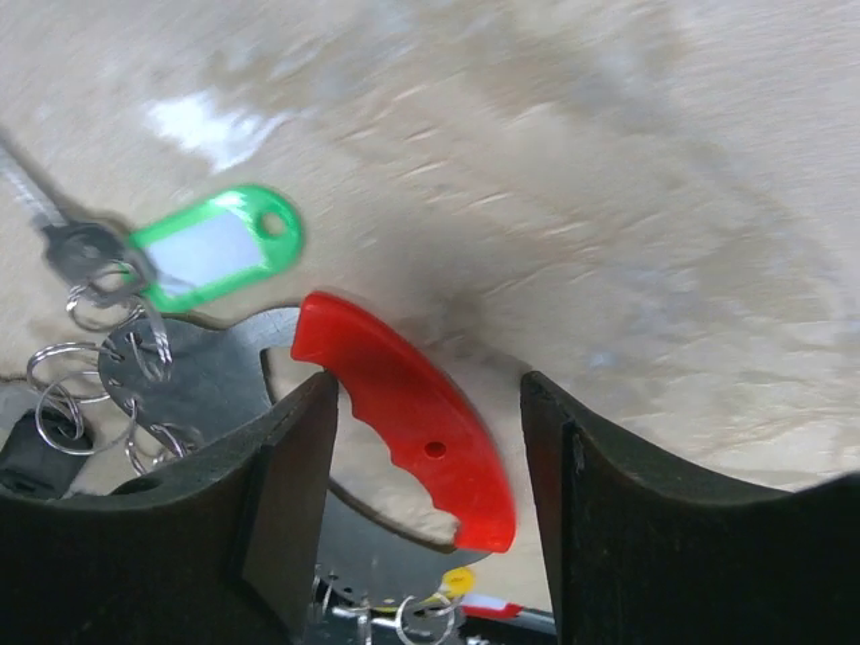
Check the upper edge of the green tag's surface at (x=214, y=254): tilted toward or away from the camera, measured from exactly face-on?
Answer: toward
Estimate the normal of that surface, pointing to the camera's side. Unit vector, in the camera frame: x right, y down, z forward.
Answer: x=-0.04, y=0.54, z=-0.84
